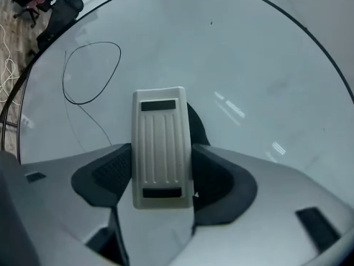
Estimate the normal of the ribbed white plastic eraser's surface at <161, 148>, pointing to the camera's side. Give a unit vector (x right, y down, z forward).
x=0.01, y=-0.07, z=-1.00
